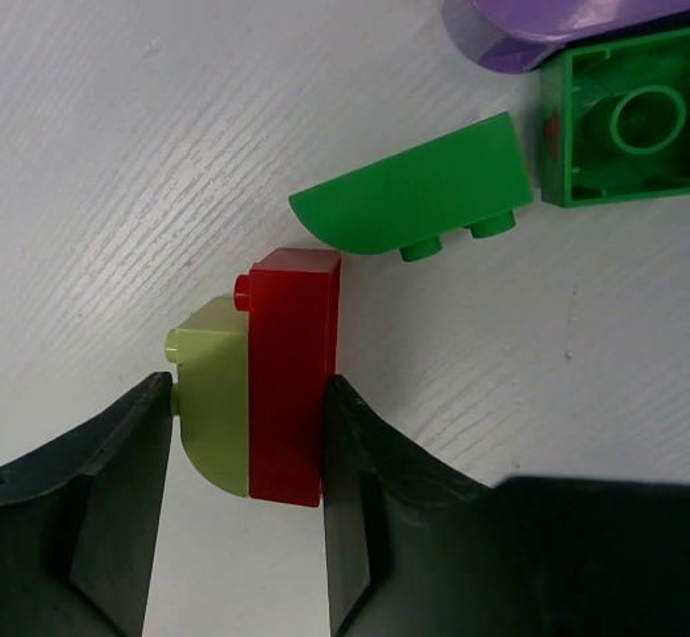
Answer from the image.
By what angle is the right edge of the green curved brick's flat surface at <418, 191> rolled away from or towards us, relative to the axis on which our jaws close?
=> towards by 13 degrees
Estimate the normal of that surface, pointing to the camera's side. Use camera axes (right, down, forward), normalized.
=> x=-0.08, y=0.30, z=-0.95
